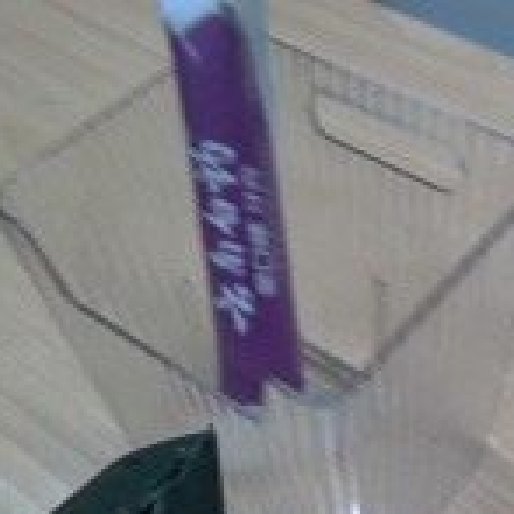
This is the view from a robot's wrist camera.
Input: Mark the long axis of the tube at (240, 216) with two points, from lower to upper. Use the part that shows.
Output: (265, 406) and (213, 0)
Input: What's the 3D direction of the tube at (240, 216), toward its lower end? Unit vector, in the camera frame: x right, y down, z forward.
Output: x=0.09, y=0.96, z=0.28
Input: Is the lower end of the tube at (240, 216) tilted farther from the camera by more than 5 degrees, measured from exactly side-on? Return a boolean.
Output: true
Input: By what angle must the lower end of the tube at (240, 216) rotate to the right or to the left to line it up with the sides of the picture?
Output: turn it 7 degrees to the left
